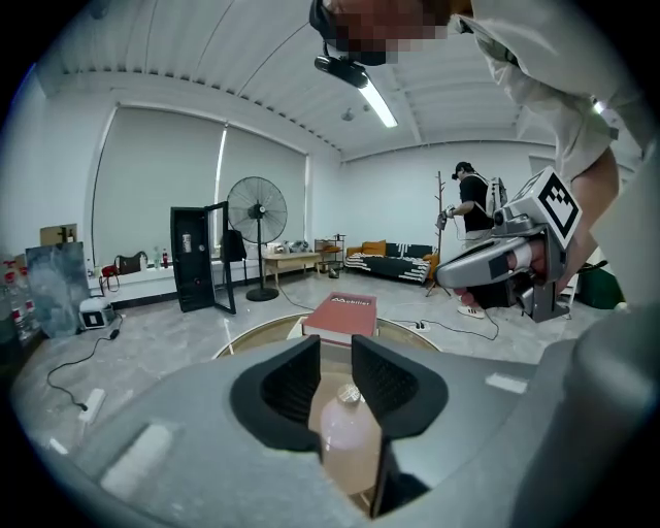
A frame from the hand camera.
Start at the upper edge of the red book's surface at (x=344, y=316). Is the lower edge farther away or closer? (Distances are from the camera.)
closer

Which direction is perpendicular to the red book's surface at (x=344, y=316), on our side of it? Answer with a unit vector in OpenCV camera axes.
[0.03, -0.98, -0.19]

